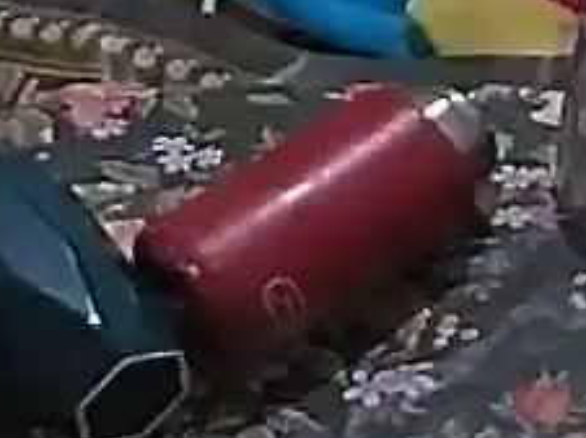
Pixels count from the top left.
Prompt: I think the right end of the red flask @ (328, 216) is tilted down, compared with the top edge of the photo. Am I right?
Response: No

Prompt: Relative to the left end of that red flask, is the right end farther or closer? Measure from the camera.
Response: Farther

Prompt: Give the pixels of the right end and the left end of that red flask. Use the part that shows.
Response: (477, 105) and (177, 322)

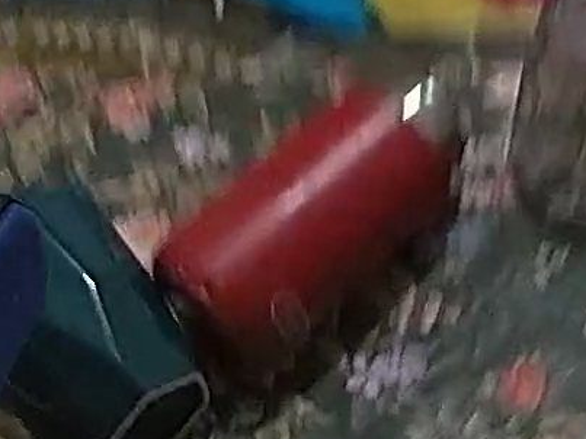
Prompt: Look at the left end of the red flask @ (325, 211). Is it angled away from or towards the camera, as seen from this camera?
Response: Towards the camera

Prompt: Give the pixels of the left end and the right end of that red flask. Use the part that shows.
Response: (193, 327) and (454, 93)

